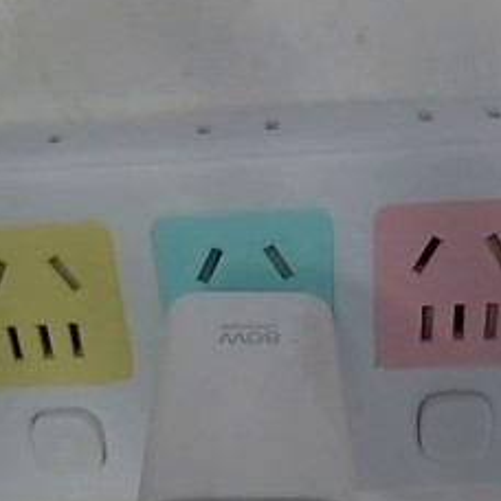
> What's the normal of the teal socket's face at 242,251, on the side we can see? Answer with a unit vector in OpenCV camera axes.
x=-0.05, y=0.34, z=-0.94
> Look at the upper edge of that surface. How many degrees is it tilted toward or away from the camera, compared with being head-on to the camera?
Toward the camera by 20 degrees
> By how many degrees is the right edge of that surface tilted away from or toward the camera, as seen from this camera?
Toward the camera by 4 degrees
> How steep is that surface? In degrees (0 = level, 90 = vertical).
0 degrees
